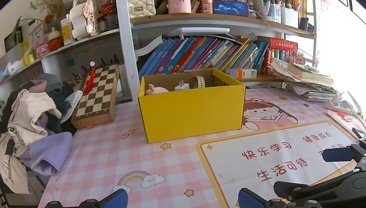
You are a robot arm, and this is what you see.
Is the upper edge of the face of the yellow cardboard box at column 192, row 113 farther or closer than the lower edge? Closer
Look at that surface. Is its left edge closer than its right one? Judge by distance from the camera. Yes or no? Yes
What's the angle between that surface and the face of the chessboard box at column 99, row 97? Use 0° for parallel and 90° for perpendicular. 65 degrees
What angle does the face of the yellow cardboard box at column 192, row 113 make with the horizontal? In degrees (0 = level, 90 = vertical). 89 degrees
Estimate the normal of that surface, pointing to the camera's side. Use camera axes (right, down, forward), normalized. [0.18, 0.38, -0.91]
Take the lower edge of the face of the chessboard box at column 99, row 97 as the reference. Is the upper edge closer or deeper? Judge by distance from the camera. Deeper
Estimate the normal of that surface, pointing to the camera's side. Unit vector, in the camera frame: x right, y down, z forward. [0.01, -0.67, -0.74]
